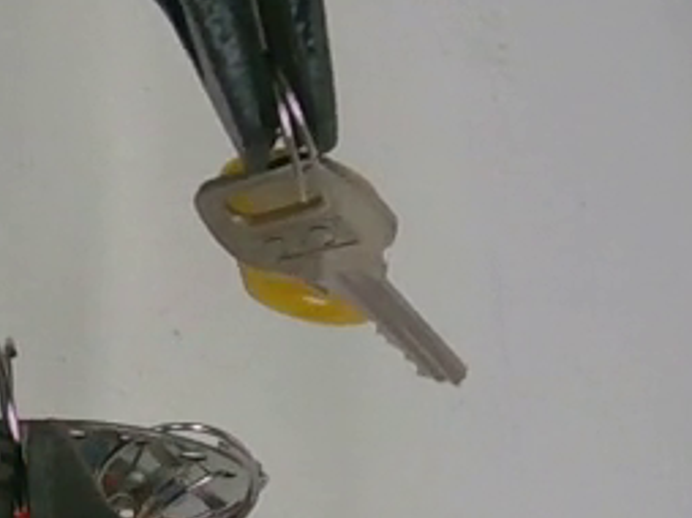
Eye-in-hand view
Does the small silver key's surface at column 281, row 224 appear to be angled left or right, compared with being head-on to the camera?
Left
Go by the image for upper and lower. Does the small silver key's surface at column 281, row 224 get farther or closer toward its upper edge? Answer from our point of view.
Closer
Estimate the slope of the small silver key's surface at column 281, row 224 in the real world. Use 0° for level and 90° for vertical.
89 degrees
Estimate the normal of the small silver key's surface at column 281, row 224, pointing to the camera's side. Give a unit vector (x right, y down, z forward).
[-0.26, 0.73, -0.63]
